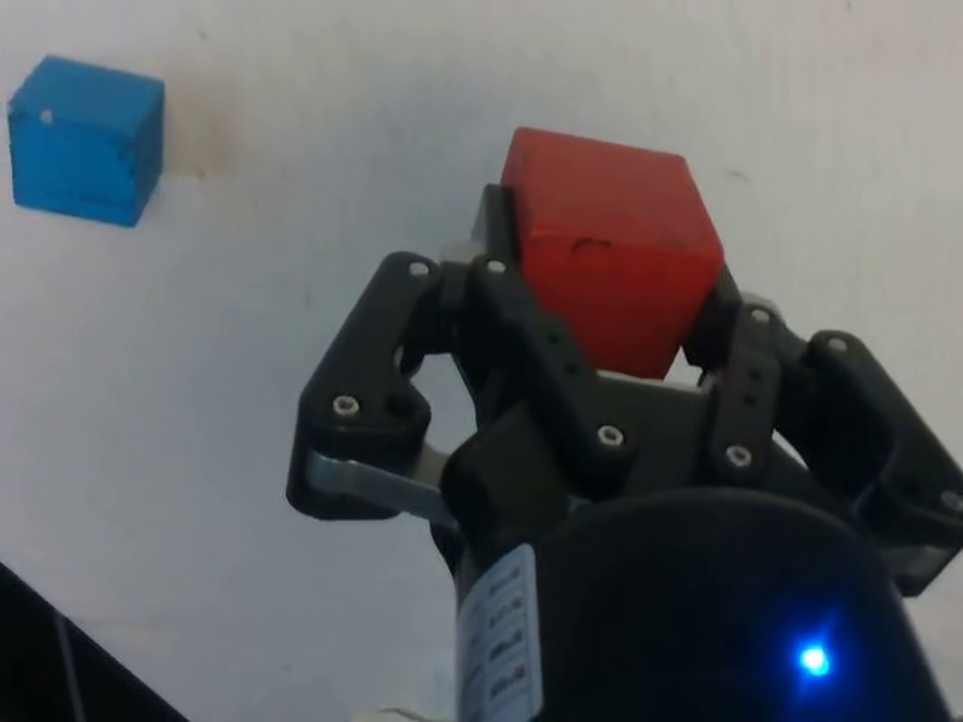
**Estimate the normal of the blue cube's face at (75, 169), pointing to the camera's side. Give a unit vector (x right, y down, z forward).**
[0.04, 0.69, -0.73]

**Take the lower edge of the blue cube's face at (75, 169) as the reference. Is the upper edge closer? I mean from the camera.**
Yes.

